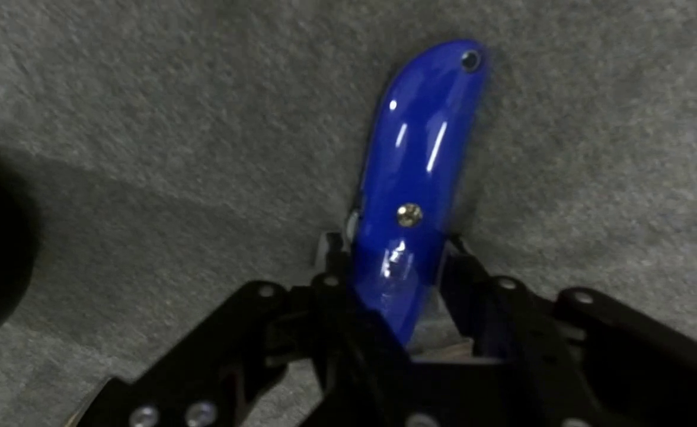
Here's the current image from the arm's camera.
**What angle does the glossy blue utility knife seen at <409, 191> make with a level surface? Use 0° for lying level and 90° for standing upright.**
2°

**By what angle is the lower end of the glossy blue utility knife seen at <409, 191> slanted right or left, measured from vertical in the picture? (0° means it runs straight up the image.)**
left by 12°

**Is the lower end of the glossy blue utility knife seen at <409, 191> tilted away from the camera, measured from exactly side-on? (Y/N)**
Y

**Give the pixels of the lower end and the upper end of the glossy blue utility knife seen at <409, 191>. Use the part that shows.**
<379, 336> and <442, 36>

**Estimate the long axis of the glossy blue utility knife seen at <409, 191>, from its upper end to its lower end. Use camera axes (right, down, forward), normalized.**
[-0.15, 0.92, 0.35]

